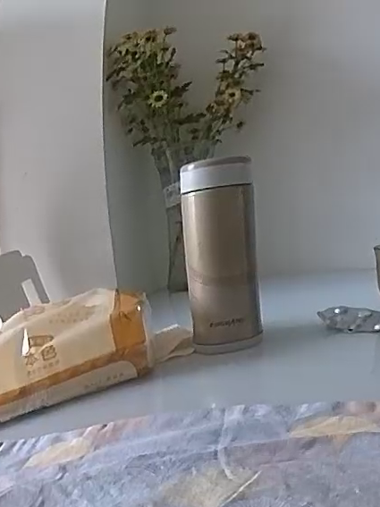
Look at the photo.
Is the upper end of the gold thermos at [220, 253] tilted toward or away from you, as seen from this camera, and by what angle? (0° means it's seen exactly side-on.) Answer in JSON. {"direction": "toward", "degrees": 3}
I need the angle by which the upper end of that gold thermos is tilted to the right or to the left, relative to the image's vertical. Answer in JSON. {"direction": "left", "degrees": 5}
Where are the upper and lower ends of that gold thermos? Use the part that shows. [213, 158] and [231, 351]
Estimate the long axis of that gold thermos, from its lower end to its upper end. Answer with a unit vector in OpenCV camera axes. x=-0.16, y=-0.99, z=-0.04
